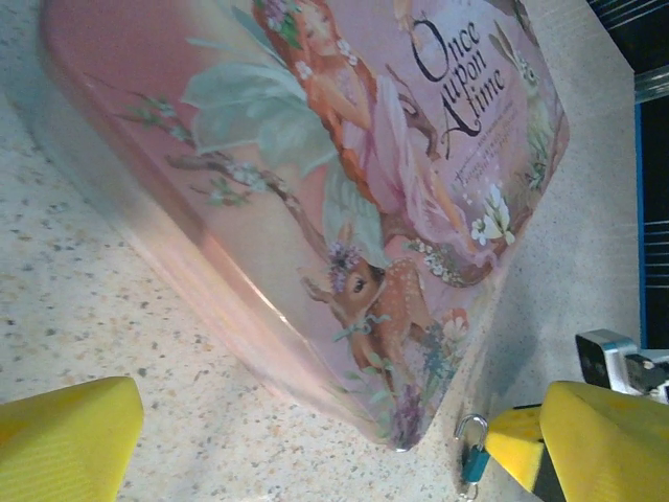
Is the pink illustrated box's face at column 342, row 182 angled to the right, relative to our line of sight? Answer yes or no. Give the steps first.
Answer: Normal (right, down, forward): [0.63, -0.07, -0.77]
Result: Yes.
